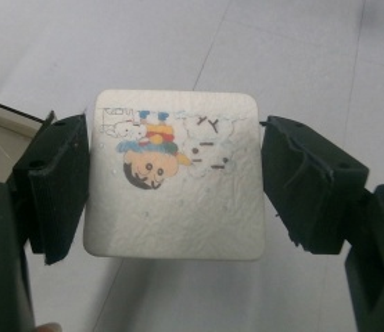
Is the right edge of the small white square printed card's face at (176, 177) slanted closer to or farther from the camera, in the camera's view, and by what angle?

5 deg farther

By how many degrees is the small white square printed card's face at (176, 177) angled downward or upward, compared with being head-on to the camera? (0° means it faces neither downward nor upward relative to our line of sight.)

11 deg up

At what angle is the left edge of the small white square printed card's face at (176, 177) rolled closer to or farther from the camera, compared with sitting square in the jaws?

1 deg closer

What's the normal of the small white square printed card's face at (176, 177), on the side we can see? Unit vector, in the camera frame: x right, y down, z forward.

(0.13, -0.23, -0.96)

